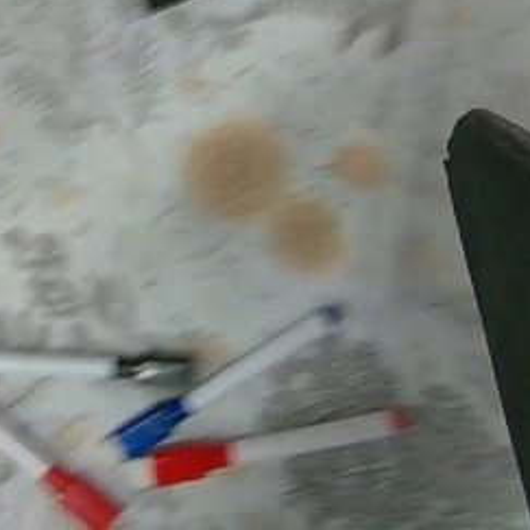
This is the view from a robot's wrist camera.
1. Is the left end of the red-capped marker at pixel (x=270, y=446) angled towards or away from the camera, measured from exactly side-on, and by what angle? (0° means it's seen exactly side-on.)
towards by 5 degrees
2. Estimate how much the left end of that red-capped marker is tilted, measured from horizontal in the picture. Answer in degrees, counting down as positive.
11
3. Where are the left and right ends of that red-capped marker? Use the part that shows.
(x=128, y=473) and (x=411, y=419)
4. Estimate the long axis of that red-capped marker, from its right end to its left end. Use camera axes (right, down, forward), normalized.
x=-0.98, y=0.18, z=-0.11
